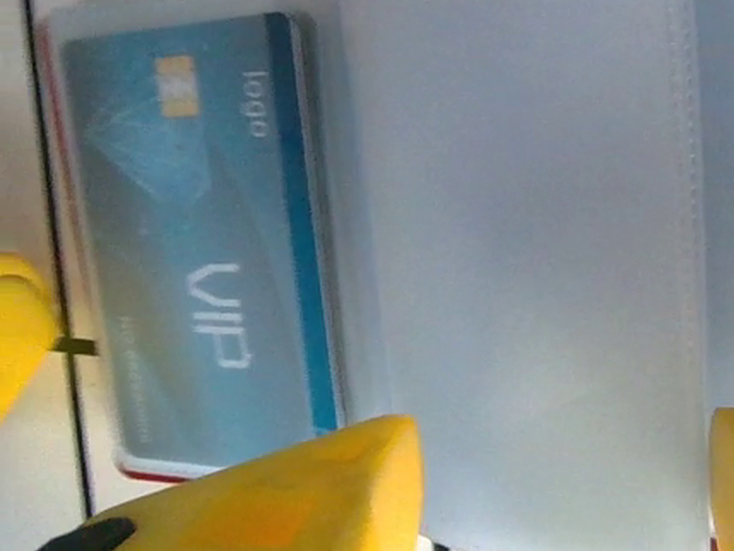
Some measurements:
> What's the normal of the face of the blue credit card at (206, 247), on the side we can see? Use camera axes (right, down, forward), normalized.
(-0.52, 0.24, -0.82)
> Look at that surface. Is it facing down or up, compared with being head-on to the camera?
Down.
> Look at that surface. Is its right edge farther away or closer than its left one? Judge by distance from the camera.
Closer.
